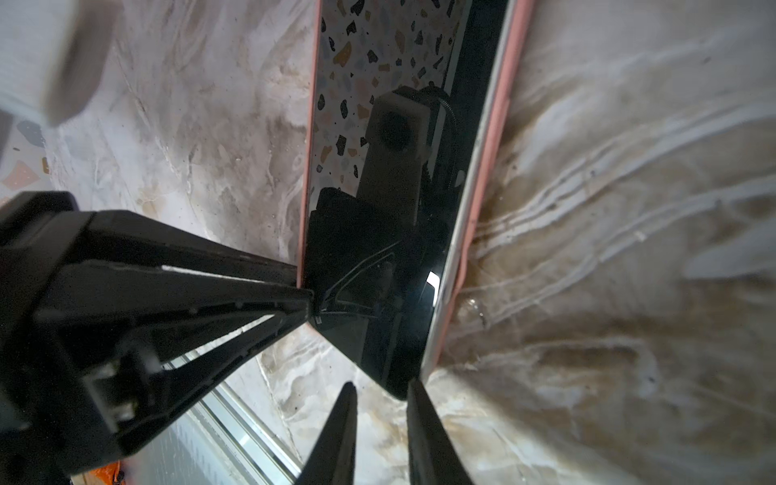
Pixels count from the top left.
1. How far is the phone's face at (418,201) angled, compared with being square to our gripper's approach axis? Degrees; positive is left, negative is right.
34
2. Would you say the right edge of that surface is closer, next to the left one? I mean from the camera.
yes
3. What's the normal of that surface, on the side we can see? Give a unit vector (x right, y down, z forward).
[-0.51, 0.13, -0.85]
